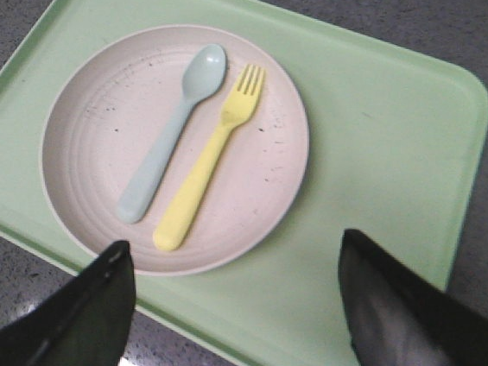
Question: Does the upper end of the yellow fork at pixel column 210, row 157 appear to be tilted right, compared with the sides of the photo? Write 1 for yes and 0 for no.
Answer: 1

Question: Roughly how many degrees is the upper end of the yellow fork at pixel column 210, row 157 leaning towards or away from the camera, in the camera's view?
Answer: Away by 19 deg

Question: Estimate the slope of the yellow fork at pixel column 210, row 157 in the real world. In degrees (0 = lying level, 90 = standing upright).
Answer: 2 deg

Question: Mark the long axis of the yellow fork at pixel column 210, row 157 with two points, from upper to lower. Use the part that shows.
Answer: column 260, row 67 and column 160, row 249

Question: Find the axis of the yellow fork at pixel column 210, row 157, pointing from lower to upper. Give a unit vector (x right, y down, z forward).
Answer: [0.43, -0.85, 0.29]

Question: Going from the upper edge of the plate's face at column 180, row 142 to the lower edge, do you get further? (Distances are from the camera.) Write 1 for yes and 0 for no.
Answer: 0

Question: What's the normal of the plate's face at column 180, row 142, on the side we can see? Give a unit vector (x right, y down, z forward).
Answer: [-0.05, -0.29, -0.95]

